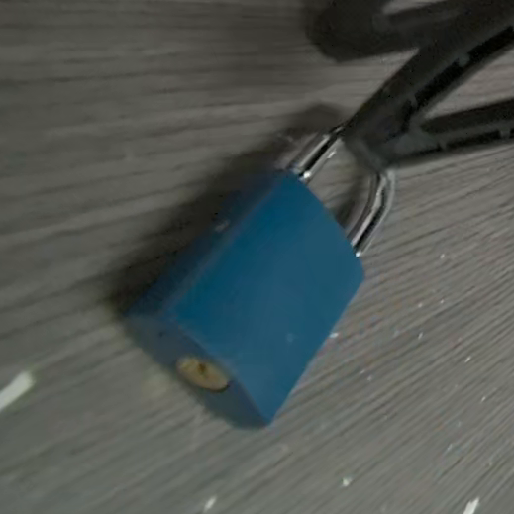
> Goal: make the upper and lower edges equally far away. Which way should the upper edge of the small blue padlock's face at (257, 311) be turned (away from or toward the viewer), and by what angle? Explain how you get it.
Normal (right, down, forward): x=0.59, y=0.02, z=-0.81
Result: turn it away from the viewer by 4°
